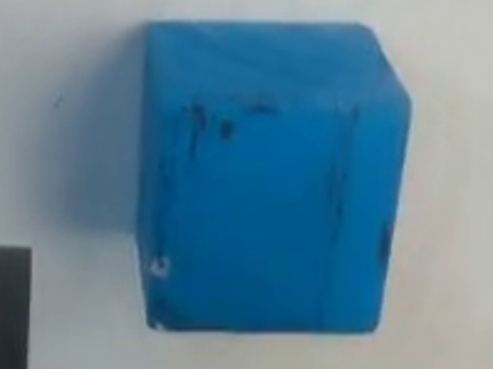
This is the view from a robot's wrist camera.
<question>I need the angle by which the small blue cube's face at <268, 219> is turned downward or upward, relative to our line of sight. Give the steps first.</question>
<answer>Normal (right, down, forward): (0.11, 0.37, -0.92)
Result: 23° downward</answer>
